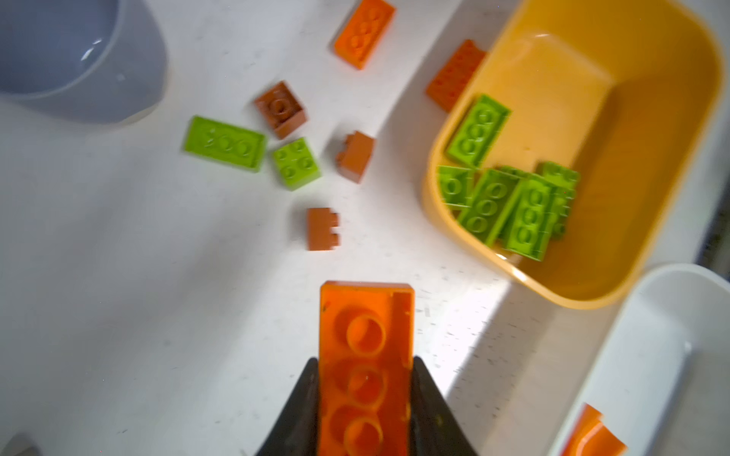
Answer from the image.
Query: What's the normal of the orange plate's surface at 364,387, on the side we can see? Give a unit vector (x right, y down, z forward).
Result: (-0.05, -0.07, -1.00)
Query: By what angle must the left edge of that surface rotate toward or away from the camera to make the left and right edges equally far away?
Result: Turn it 4° toward the camera.
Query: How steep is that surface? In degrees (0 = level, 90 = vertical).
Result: 6°.
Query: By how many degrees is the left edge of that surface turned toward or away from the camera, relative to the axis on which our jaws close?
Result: 4° away from the camera.
